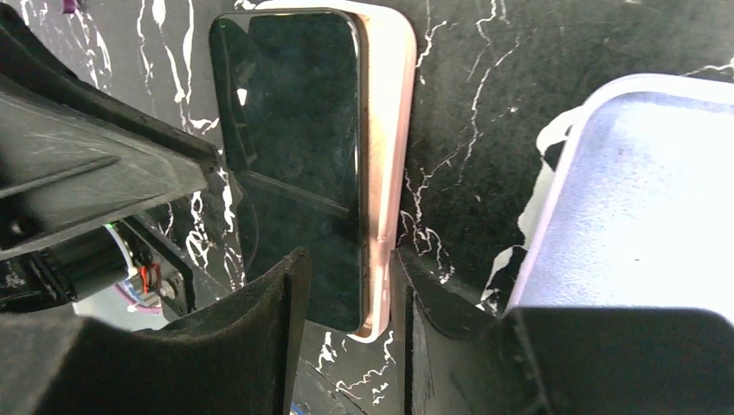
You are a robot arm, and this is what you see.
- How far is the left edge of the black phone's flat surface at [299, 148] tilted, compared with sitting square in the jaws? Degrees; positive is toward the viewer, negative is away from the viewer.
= -29
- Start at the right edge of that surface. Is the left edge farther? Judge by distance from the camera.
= Yes
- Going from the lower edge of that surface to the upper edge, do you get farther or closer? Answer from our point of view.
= Closer
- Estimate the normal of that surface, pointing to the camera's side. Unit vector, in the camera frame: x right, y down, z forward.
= (-0.48, 0.37, -0.80)
